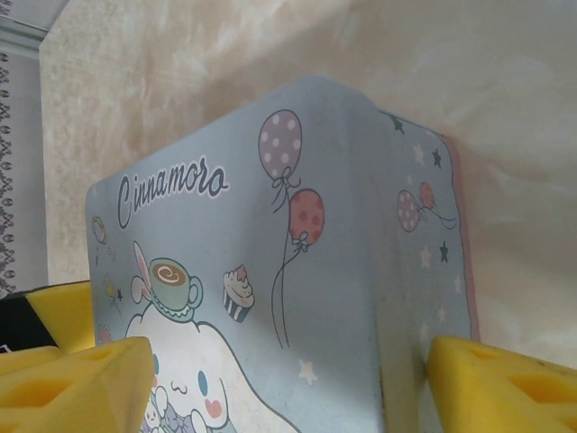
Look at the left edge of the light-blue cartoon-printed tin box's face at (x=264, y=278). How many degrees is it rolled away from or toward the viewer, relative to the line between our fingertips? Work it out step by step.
Normal (right, down, forward): x=-0.68, y=0.02, z=-0.73
Line between the fingertips: x=1.00, y=0.00, z=0.00
Result: away from the viewer by 43°

